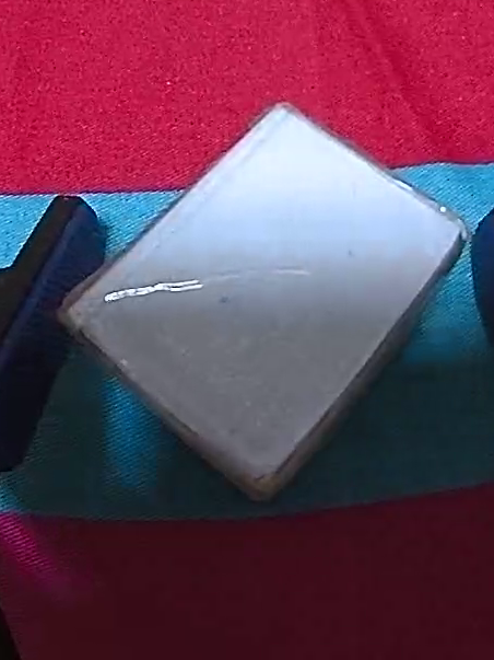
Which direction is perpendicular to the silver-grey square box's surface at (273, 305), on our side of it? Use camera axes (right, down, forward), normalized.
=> [-0.07, -0.14, -0.99]
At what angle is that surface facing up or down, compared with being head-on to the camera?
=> 10° up
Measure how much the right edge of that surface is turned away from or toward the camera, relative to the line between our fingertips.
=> 2° toward the camera
